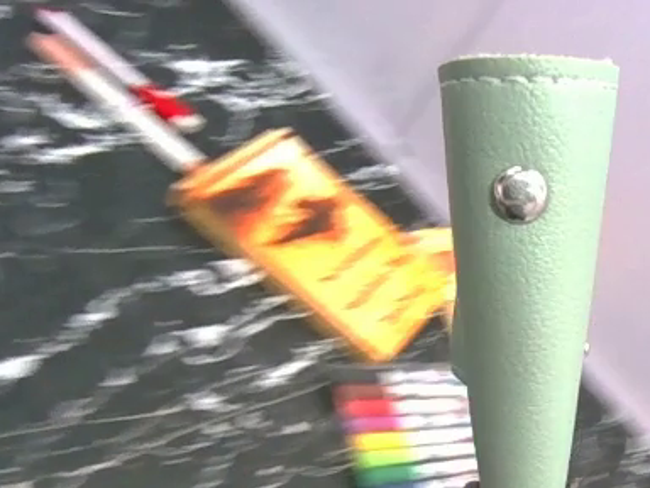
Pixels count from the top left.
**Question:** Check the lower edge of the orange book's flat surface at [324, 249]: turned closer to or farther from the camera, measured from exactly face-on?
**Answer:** Closer to the camera

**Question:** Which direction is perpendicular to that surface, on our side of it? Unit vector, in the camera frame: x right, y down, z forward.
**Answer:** (0.39, -0.58, -0.72)

